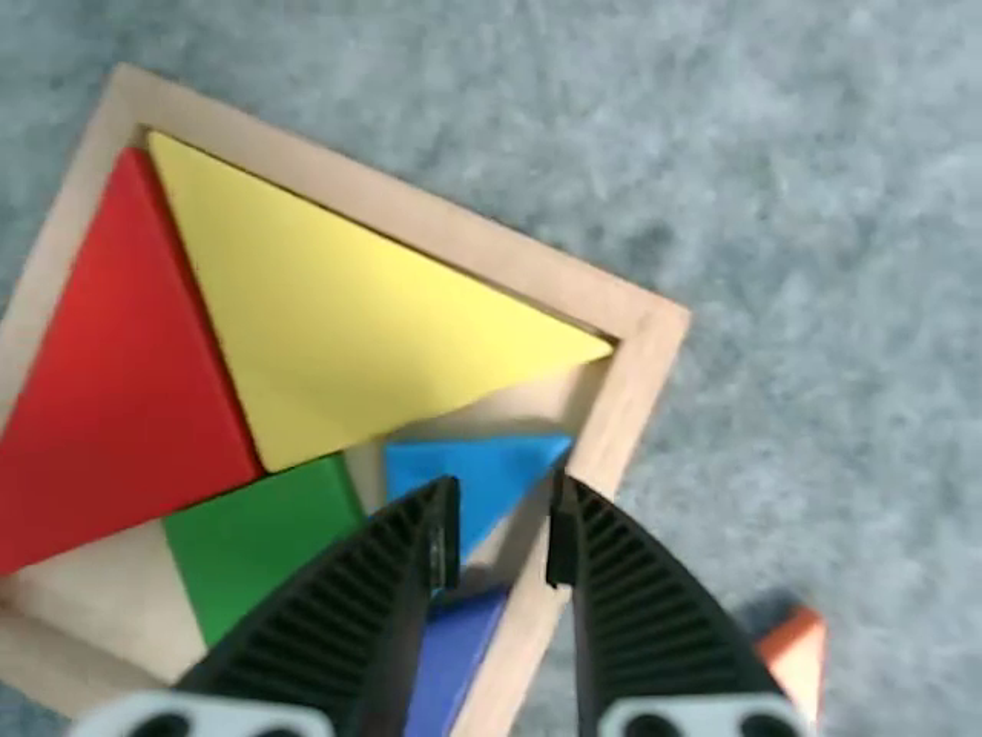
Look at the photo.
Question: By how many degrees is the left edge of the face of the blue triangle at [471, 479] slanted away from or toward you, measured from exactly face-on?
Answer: 5 degrees away

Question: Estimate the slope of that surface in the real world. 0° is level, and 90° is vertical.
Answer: 5 degrees

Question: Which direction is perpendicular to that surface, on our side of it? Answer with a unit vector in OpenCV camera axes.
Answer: x=-0.06, y=0.07, z=-1.00

